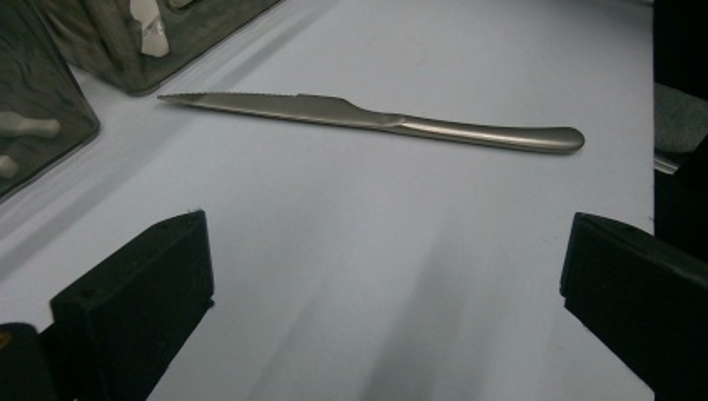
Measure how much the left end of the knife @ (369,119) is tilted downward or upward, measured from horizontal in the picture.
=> upward by 8°
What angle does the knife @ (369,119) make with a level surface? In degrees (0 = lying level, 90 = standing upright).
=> 0°
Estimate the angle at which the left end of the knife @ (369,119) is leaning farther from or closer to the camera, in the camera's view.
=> closer to the camera by 5°
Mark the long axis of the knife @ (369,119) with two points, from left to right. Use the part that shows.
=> (159,91) and (582,148)
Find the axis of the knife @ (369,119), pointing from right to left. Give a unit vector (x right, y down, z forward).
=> [-0.99, -0.12, -0.05]
